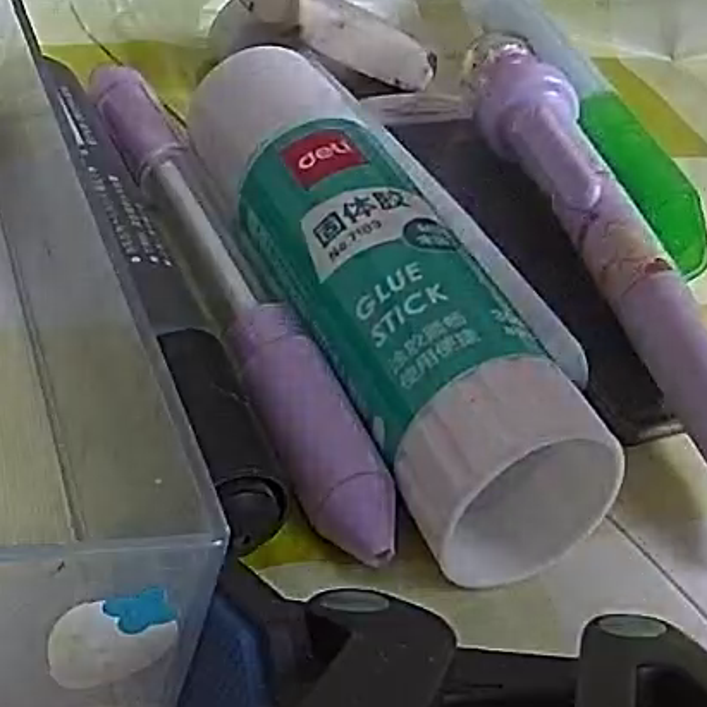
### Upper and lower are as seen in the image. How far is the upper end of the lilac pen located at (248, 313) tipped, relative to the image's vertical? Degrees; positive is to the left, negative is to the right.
29

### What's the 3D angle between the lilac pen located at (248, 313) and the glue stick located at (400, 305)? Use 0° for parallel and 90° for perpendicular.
2°

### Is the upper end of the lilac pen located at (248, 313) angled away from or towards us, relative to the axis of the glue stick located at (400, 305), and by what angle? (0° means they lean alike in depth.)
away from us by 2°

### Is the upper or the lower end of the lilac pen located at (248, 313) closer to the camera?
the lower end

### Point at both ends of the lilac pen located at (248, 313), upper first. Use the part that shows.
(103, 66) and (382, 564)

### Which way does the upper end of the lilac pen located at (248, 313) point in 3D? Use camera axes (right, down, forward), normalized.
[-0.40, -0.62, 0.67]

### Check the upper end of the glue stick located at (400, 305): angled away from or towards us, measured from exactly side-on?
away from us

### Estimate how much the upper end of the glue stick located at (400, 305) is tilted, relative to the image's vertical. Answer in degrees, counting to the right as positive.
-35

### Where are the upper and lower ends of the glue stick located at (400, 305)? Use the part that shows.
(223, 62) and (562, 556)

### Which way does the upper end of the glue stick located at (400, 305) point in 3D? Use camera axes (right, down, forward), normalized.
[-0.42, -0.65, 0.64]

